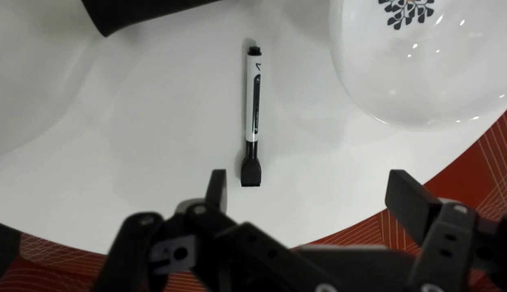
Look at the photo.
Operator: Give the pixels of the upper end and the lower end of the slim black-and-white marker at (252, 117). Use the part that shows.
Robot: (253, 45) and (250, 186)
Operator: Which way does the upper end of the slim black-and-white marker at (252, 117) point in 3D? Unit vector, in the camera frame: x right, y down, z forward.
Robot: x=0.02, y=-0.89, z=-0.46
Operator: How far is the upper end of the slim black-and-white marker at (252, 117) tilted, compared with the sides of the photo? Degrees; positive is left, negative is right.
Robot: -1
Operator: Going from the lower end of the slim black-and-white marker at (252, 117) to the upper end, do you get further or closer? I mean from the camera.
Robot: closer
